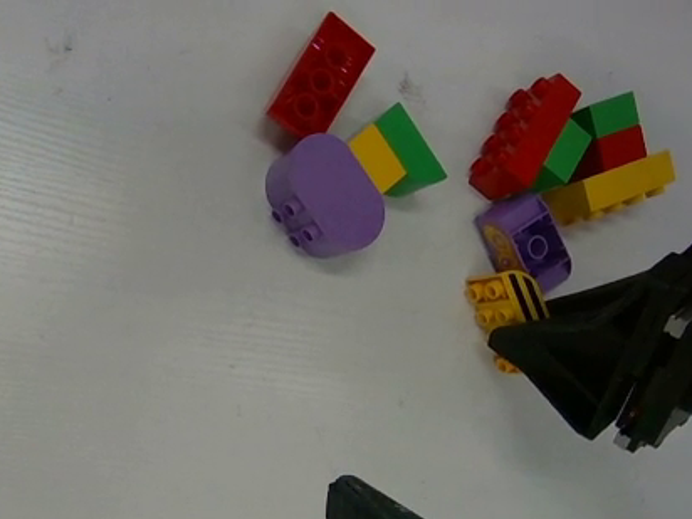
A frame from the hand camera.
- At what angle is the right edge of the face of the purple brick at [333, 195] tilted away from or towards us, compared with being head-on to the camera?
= 27 degrees away.
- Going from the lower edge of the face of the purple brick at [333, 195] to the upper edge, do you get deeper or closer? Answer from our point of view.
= Deeper.
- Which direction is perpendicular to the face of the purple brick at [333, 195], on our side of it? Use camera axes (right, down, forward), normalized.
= (0.47, -0.12, -0.87)
